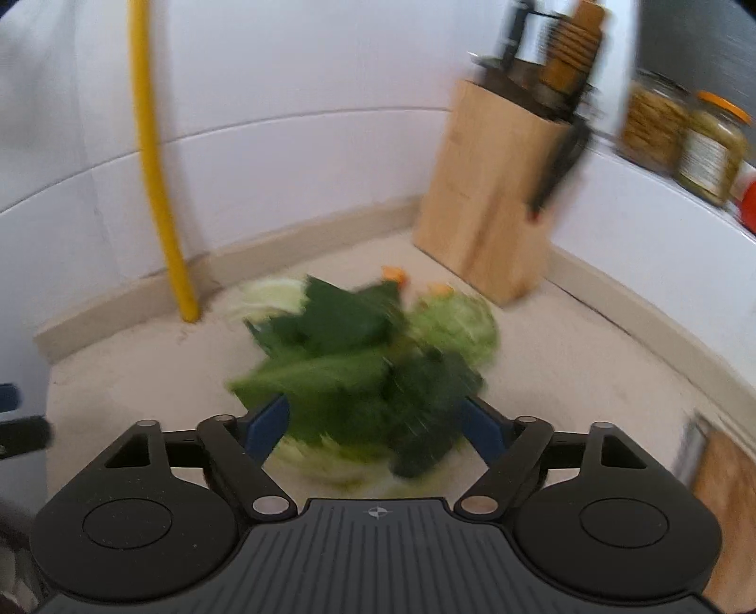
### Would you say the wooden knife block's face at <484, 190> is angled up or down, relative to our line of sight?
down

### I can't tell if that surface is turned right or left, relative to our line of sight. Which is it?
left

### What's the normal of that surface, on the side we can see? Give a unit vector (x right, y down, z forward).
x=-0.81, y=0.34, z=-0.47

